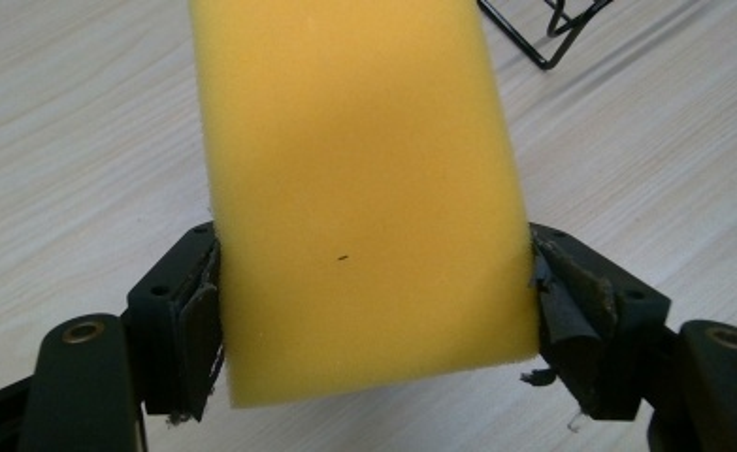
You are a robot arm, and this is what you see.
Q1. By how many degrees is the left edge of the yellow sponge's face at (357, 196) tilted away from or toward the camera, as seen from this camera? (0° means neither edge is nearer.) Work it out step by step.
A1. Normal (right, down, forward): x=0.06, y=-0.12, z=-0.99
Result: 2 deg toward.

